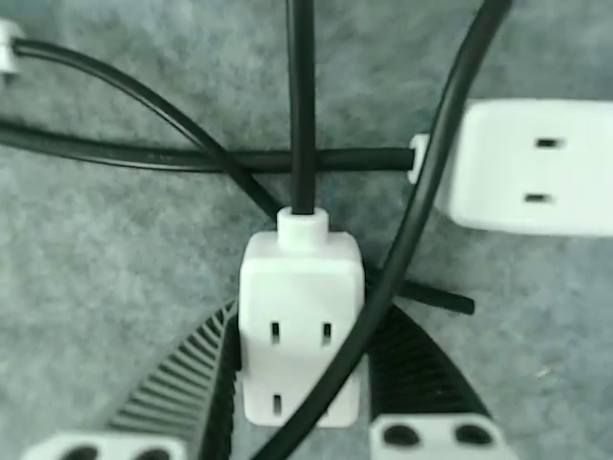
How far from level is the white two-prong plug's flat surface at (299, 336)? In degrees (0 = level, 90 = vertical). 9 degrees
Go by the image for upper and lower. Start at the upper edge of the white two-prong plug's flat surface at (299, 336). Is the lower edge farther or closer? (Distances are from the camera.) Farther
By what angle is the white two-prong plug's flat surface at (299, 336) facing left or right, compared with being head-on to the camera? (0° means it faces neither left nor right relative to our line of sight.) 6 degrees left
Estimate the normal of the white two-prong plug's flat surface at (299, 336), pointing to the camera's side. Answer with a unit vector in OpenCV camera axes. (-0.08, 0.30, -0.95)
